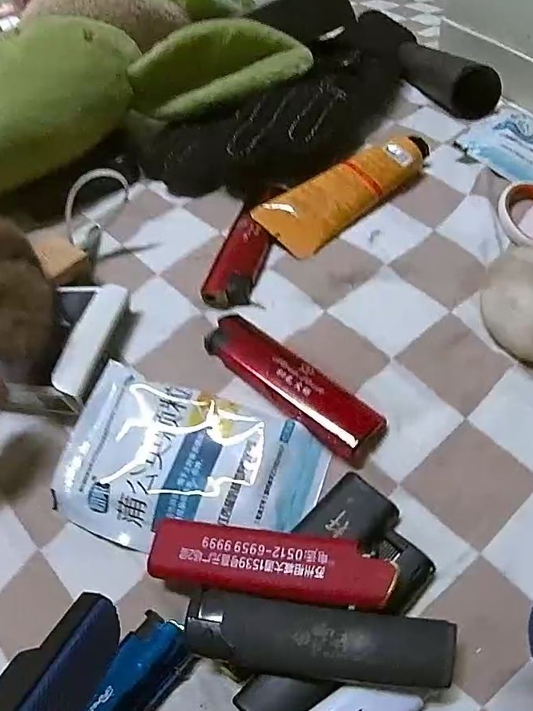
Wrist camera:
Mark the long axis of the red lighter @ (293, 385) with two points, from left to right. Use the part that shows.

(214, 327) and (372, 445)

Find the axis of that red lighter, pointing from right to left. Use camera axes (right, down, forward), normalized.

[-0.72, -0.53, 0.45]

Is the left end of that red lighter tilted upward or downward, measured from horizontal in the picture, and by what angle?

upward by 37°

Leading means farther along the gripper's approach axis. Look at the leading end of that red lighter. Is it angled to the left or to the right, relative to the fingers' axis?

to the left

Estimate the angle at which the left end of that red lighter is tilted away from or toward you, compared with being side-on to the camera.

away from me by 23°

